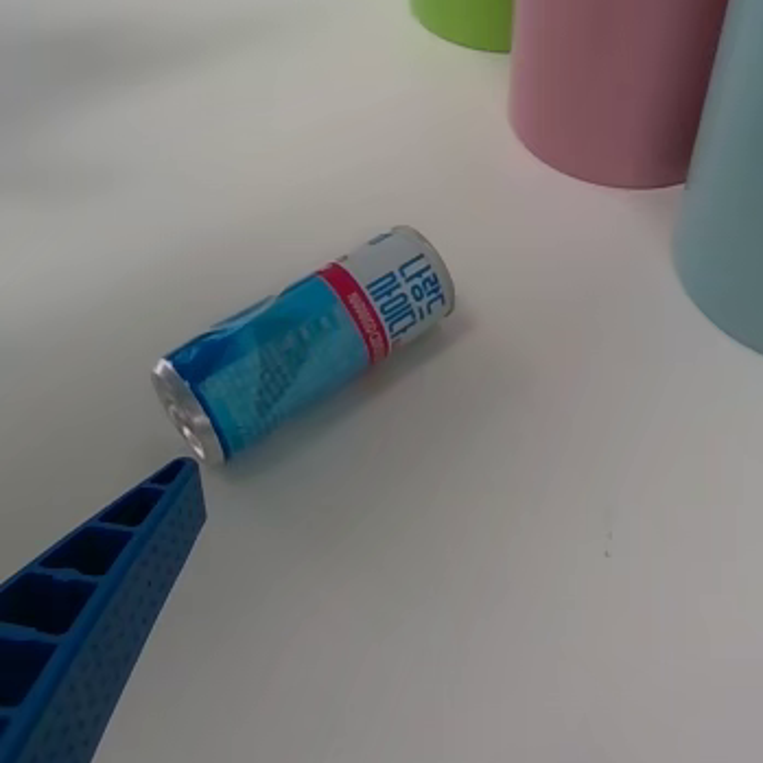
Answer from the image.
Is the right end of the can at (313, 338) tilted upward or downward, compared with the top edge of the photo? upward
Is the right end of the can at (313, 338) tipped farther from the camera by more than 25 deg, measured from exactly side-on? no
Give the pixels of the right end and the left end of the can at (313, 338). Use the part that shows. (442, 259) and (173, 423)
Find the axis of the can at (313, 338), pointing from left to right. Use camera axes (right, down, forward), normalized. x=0.79, y=-0.53, z=0.30
